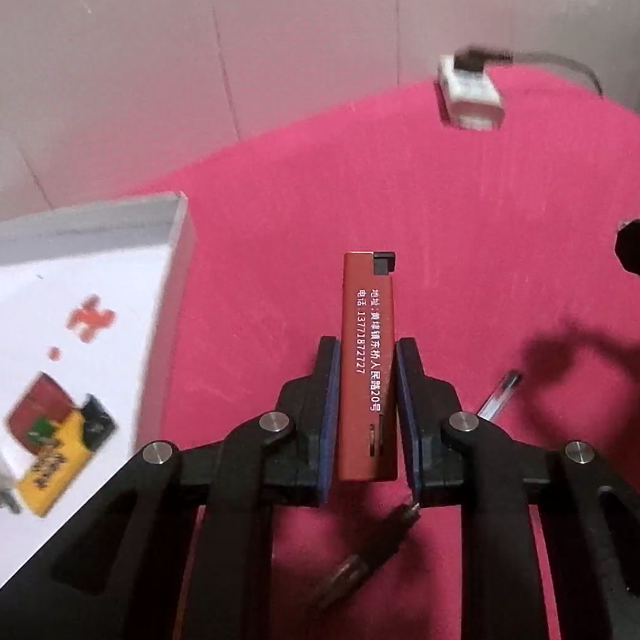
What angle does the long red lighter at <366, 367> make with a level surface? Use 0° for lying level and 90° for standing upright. 10°
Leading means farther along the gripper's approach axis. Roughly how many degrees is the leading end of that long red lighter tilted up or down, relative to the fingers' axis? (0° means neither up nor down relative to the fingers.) 43° up
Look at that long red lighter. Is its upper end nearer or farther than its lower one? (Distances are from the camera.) Farther
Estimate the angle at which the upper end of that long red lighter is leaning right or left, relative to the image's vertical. 1° right
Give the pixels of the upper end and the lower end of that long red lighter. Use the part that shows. <368, 251> and <365, 482>
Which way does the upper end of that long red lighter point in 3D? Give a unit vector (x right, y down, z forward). (0.07, -0.92, 0.39)
